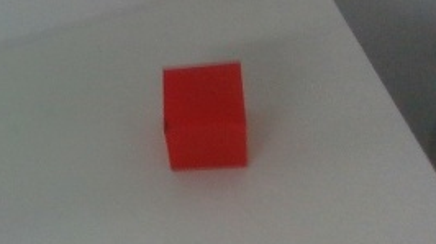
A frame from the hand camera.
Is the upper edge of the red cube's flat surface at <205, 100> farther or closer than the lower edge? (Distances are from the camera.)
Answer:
Farther
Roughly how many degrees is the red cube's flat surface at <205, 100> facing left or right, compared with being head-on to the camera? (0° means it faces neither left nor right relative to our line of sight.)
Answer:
Left by 4 degrees
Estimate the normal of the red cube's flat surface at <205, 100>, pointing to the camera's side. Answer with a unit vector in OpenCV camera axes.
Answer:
x=-0.04, y=-0.61, z=-0.79
